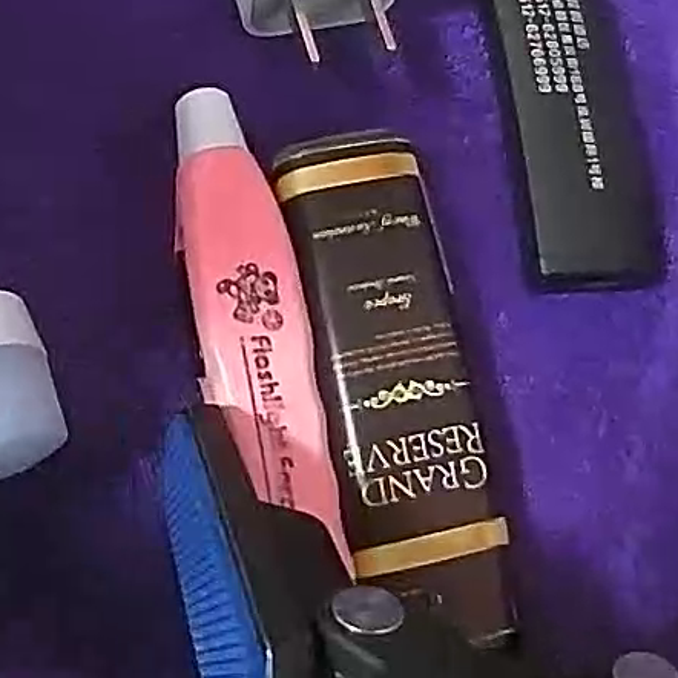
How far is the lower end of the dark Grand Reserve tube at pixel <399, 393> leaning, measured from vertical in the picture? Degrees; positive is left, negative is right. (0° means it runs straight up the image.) -12
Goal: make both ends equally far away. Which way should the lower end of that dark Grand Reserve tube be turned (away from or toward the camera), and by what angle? Turn it 9 degrees away from the camera
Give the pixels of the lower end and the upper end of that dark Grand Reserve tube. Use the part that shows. <444, 654> and <336, 134>
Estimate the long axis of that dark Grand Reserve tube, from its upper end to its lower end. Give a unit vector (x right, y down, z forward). x=0.21, y=0.95, z=-0.22
